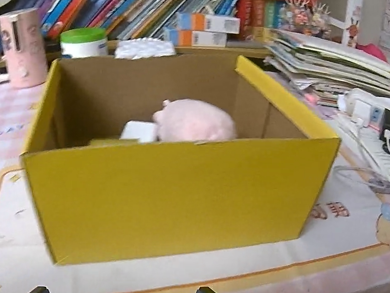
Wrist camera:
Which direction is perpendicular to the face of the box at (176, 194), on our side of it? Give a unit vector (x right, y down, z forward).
[0.26, 0.54, -0.80]

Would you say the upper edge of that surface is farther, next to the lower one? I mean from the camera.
No.

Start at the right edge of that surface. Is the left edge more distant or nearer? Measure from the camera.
Nearer.

